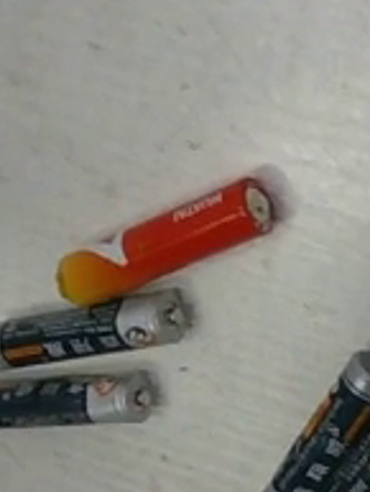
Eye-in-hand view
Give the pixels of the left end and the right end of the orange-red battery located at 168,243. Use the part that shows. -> 61,291 and 272,197
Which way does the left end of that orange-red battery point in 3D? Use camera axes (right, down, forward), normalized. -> (-0.77, 0.35, 0.53)
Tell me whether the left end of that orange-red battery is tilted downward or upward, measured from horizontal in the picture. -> down
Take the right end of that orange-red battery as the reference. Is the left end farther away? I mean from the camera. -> yes
